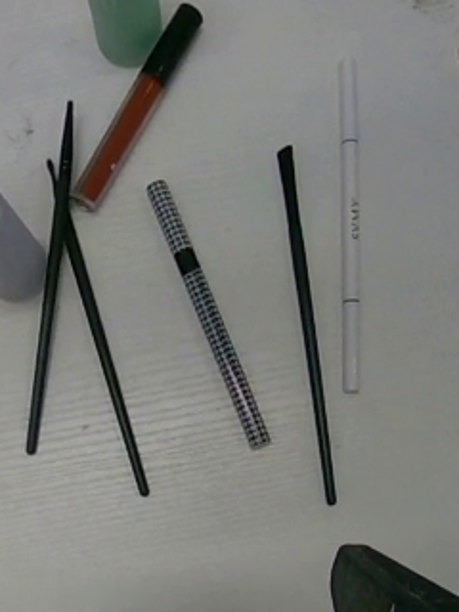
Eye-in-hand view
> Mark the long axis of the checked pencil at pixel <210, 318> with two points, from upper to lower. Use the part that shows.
<154, 182> and <262, 447>
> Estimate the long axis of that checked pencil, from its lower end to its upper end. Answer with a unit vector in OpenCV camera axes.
[-0.38, -0.89, 0.26]
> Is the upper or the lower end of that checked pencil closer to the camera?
the lower end
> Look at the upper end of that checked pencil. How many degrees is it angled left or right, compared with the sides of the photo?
22° left
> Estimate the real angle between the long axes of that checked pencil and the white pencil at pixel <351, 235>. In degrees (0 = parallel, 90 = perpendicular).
22°
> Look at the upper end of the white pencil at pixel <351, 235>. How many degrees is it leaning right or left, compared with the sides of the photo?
1° left
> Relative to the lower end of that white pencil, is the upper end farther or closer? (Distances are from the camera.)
farther
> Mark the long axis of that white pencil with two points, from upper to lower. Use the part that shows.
<348, 59> and <352, 393>
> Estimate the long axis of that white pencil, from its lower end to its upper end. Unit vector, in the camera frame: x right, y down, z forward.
[-0.01, -0.96, 0.29]
